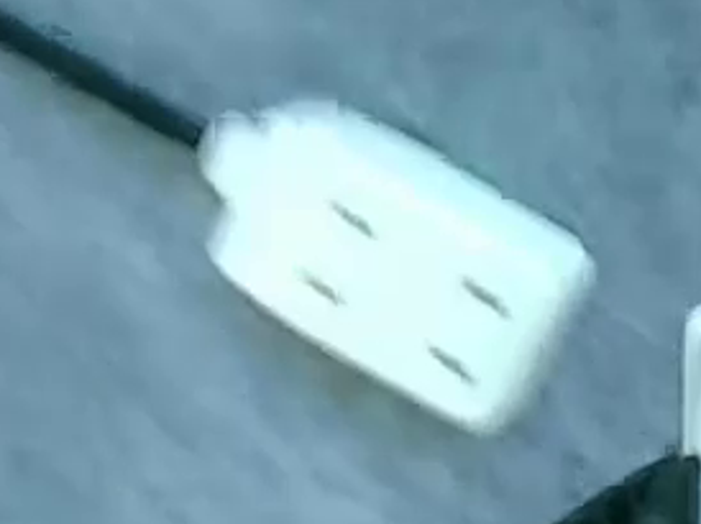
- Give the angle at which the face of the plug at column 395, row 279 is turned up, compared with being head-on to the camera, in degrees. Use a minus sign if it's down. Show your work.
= Normal (right, down, forward): x=-0.43, y=0.17, z=-0.88
Result: -12
